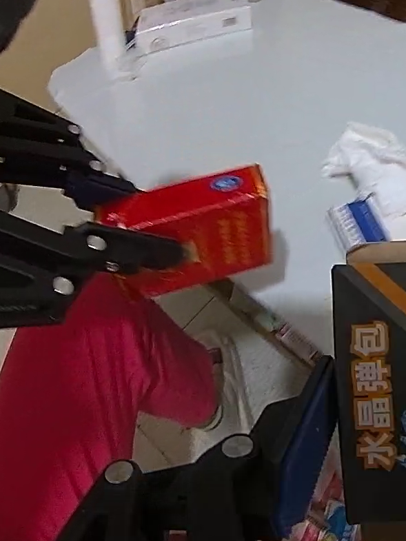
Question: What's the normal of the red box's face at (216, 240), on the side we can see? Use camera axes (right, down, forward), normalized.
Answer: (0.16, 0.74, -0.65)

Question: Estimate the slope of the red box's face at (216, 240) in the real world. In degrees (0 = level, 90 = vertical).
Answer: 88 deg.

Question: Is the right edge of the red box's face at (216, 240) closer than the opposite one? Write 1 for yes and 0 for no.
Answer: 0

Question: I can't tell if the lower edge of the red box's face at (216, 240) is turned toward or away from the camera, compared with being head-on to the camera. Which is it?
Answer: Away from the camera.

